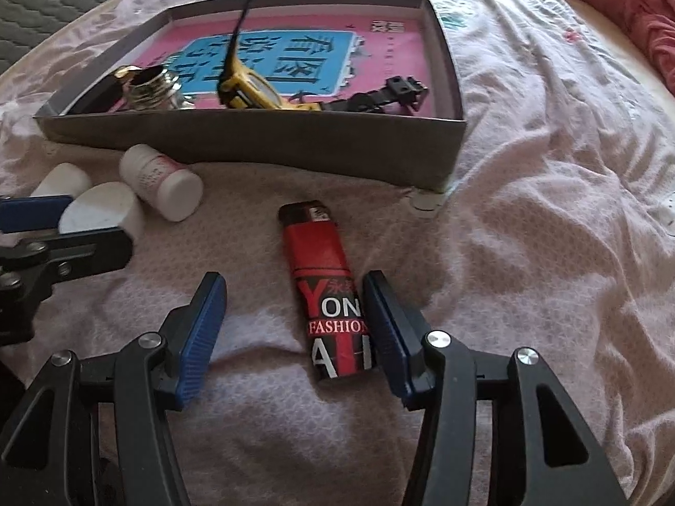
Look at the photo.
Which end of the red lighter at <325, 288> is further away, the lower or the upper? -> upper
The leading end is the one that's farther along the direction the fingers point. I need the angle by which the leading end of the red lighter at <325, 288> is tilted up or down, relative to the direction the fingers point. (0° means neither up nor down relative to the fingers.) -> 36° up
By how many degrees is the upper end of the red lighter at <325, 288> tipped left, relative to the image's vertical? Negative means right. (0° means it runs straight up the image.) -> 16
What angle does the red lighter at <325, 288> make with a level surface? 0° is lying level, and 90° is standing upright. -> 0°
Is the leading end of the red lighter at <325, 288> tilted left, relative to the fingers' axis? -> yes
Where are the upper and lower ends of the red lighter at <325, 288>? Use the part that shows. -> <301, 200> and <349, 374>
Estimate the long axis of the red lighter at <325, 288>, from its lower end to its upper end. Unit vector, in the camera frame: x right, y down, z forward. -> (-0.27, -0.85, 0.45)
